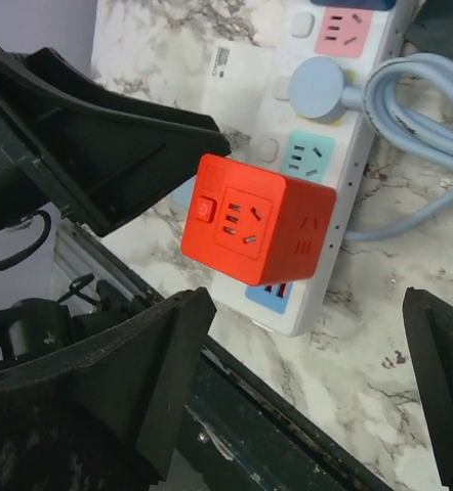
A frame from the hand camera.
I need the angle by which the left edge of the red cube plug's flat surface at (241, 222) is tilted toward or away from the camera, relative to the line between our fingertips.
26° away from the camera
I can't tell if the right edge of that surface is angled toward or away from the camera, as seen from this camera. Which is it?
toward the camera
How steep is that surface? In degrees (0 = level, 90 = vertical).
13°
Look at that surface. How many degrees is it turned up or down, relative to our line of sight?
4° up
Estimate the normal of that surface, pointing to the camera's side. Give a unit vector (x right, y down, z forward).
(-0.63, 0.00, -0.78)
